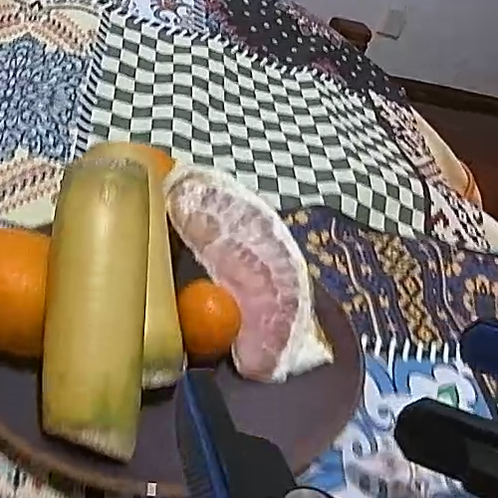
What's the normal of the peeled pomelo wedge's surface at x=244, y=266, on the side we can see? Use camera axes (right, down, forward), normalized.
(0.19, -0.34, -0.92)

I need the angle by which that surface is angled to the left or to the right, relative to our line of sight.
11 degrees to the right.

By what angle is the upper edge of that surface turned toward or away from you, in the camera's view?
18 degrees away from me.

